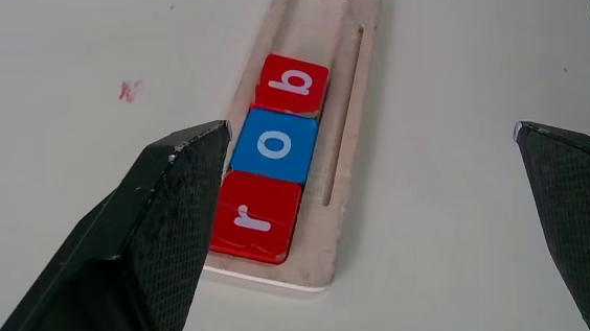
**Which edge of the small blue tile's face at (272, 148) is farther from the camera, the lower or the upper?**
Upper.

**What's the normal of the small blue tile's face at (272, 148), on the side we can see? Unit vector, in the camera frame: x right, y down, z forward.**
x=0.06, y=-0.42, z=-0.91

